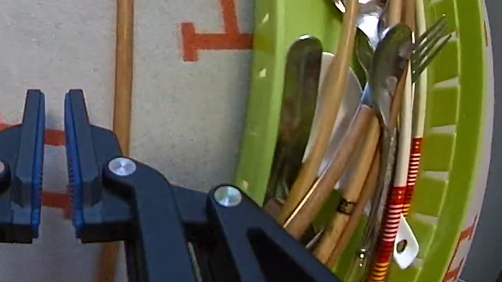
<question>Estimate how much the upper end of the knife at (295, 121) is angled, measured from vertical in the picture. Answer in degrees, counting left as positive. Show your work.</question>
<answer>Ends: upper (305, 35); lower (275, 205)
Result: -10</answer>
